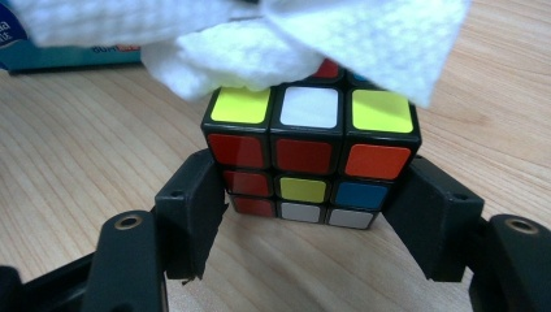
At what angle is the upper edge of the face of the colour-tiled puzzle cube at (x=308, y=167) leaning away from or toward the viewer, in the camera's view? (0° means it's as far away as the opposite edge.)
55 deg toward.

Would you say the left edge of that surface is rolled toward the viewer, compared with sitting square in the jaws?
No.

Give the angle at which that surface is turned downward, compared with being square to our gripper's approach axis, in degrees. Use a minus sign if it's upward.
36

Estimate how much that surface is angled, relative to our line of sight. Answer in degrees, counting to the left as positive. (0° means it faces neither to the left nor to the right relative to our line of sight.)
8

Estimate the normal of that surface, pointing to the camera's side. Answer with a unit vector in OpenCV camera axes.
(-0.15, 0.80, -0.59)

